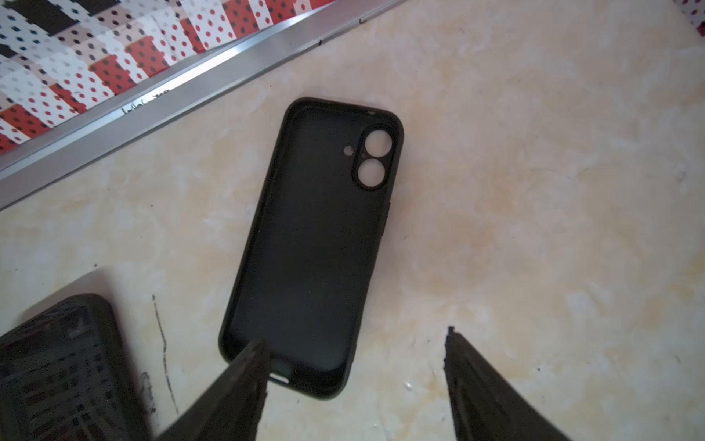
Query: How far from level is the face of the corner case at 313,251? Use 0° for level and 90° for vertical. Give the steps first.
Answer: Normal (right, down, forward): (-0.10, -0.14, -0.98)
Up: (-0.11, -0.14, -0.98)
Result: 1 degree
